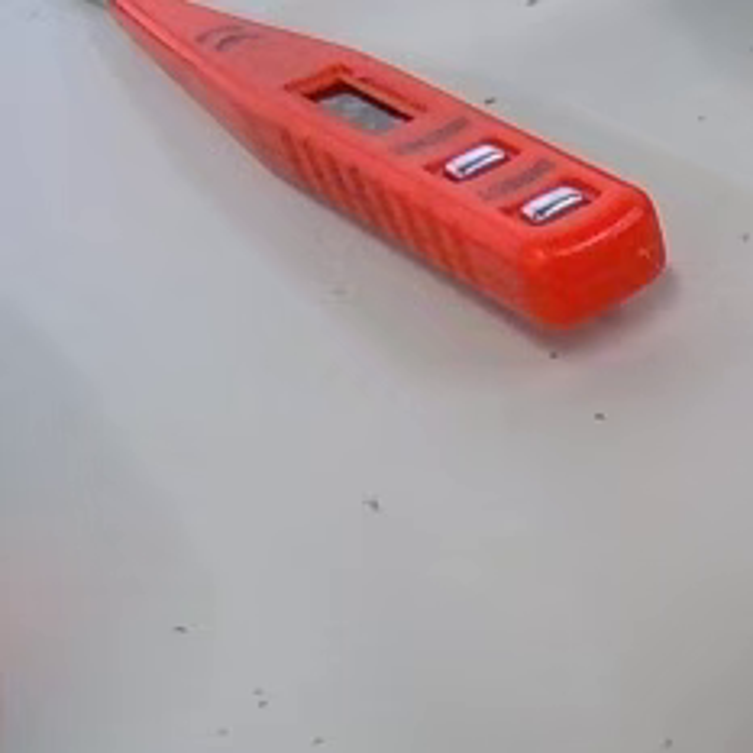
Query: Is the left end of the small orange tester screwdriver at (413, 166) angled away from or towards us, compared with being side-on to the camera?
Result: Away.
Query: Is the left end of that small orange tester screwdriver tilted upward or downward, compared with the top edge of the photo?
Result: Up.
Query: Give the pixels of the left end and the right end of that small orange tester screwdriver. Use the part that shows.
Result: (108, 14) and (656, 286)
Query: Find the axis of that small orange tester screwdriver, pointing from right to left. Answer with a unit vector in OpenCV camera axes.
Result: [-0.51, -0.31, 0.80]
